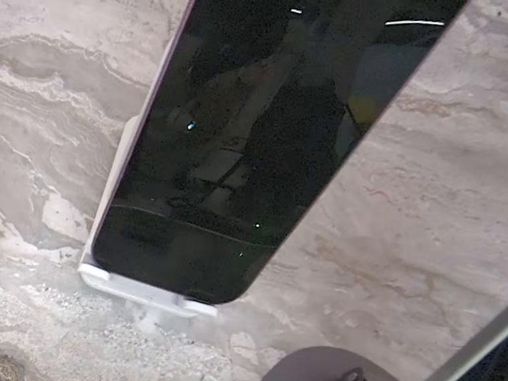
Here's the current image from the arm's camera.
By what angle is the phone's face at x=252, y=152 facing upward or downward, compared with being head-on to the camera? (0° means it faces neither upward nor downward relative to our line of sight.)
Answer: 23° down
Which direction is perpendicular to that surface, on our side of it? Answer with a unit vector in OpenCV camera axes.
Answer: x=0.10, y=0.45, z=-0.89
